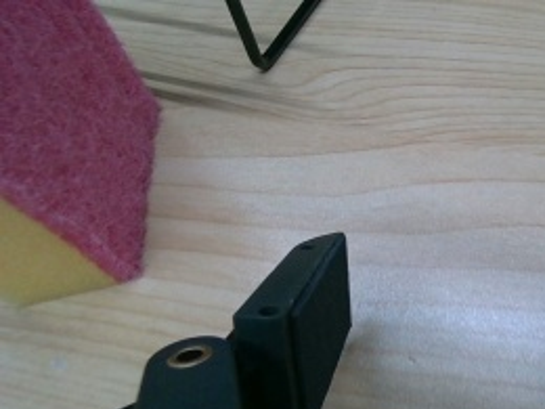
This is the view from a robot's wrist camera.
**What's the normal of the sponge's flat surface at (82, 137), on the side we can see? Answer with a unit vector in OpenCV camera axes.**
x=0.96, y=-0.17, z=-0.21

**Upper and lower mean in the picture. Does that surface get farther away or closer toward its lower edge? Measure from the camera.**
closer

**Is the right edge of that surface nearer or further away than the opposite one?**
further away

